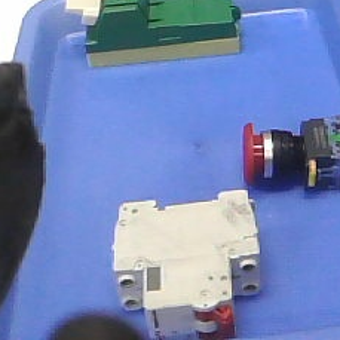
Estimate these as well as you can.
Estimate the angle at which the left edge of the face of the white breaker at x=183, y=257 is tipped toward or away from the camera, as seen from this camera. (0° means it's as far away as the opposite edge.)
7 degrees away.
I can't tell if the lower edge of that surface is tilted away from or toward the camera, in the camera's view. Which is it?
Toward.
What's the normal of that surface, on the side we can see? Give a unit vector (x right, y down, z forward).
(-0.11, -0.65, -0.75)
